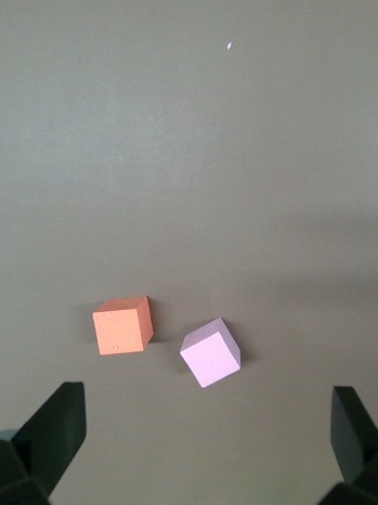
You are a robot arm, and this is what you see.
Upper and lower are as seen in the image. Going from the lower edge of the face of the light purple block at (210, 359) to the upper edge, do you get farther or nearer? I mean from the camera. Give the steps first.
Normal (right, down, forward): (-0.12, 0.17, -0.98)
Result: Nearer
